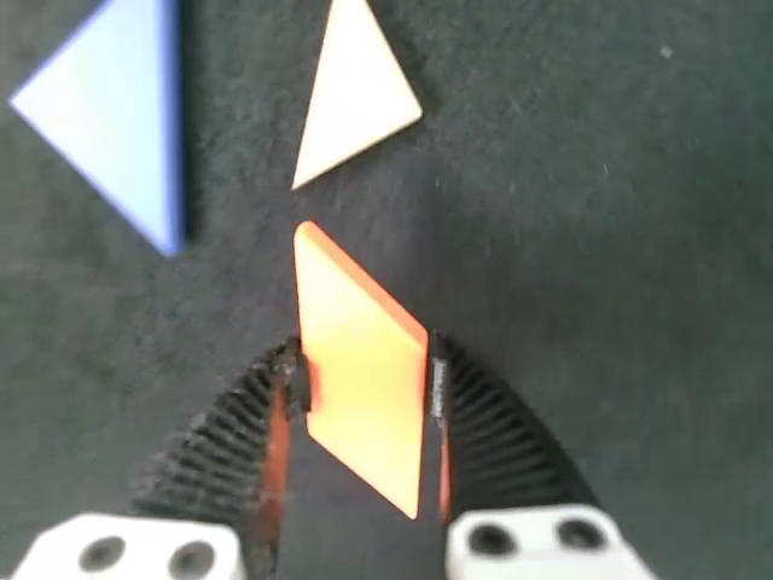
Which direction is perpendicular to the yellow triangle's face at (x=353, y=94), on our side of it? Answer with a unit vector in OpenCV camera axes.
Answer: (0.00, 0.45, -0.89)
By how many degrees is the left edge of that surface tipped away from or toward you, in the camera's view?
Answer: away from me by 3°
